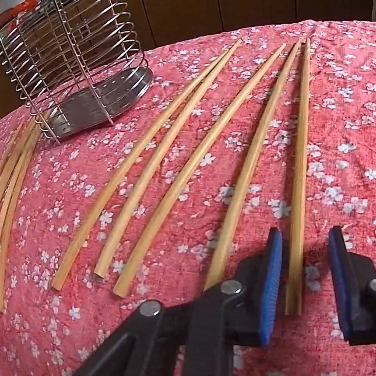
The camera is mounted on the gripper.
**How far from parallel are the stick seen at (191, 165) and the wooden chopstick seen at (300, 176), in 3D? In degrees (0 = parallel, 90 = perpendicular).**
15°

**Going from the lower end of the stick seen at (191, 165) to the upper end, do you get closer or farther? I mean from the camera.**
farther

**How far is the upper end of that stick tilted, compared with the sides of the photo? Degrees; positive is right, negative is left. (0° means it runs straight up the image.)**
34

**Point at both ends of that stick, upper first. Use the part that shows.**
(284, 44) and (117, 295)

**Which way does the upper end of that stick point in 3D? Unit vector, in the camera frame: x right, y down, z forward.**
x=0.50, y=-0.78, z=0.38

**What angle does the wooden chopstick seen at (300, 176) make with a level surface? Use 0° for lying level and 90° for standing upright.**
0°

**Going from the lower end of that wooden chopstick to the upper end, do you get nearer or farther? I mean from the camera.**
farther

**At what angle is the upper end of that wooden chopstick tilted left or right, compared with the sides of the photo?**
right by 3°

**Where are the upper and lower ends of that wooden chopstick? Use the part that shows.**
(307, 38) and (293, 314)

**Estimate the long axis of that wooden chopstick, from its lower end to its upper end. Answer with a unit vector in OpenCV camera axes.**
x=0.28, y=-0.82, z=0.50

